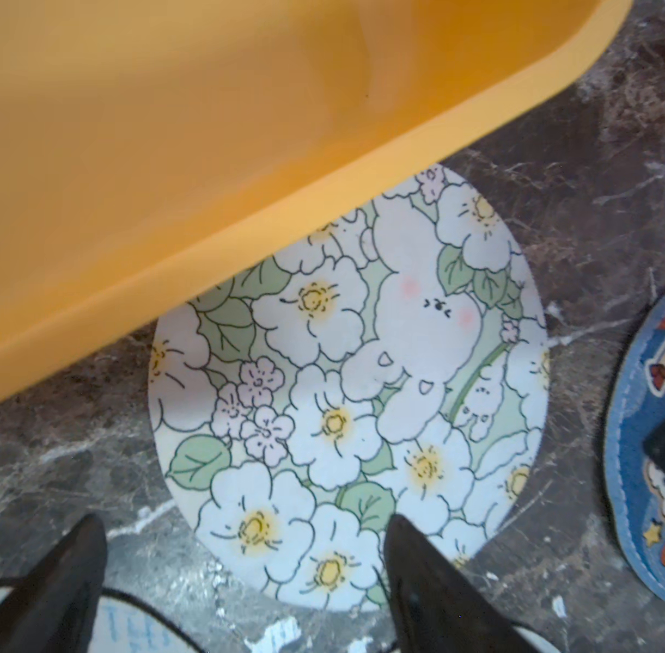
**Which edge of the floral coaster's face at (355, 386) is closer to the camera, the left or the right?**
Left

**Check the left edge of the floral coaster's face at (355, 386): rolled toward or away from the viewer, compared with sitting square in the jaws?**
Toward

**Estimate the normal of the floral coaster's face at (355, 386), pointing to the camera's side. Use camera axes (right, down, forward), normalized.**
[0.43, 0.04, -0.90]

